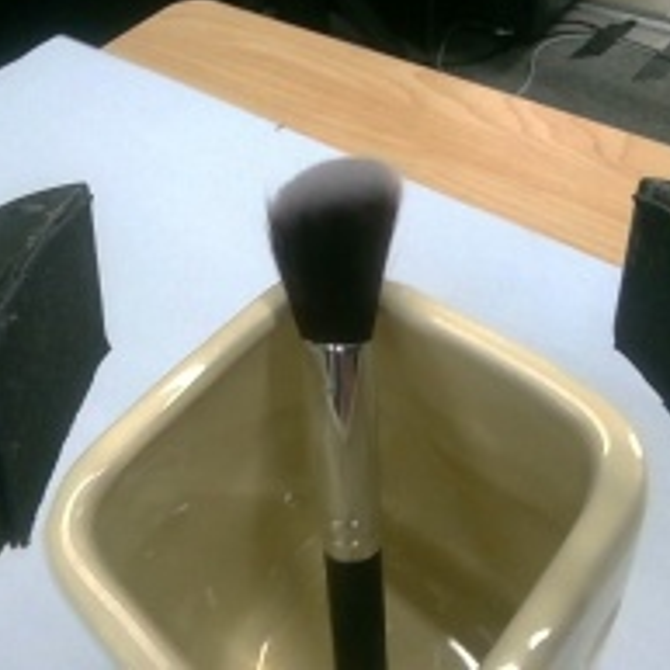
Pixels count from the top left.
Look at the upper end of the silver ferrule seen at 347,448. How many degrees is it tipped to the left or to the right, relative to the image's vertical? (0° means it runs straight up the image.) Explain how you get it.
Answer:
Ends: upper 343,343; lower 352,560
Result: 3° to the left
